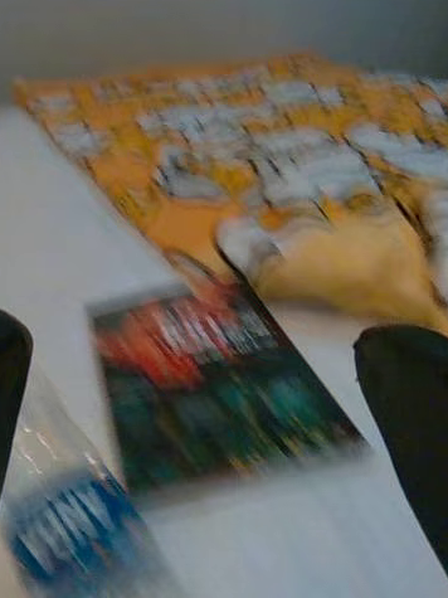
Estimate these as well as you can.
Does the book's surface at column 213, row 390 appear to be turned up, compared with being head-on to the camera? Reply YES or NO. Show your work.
Normal (right, down, forward): (-0.02, -0.83, -0.56)
Result: YES
